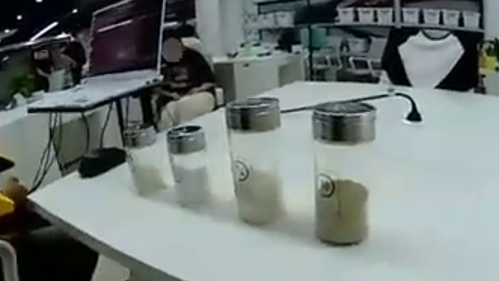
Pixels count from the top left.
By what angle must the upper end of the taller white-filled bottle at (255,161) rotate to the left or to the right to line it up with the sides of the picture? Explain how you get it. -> Ends: upper (251,97); lower (260,224)
Result: turn it right by 4 deg
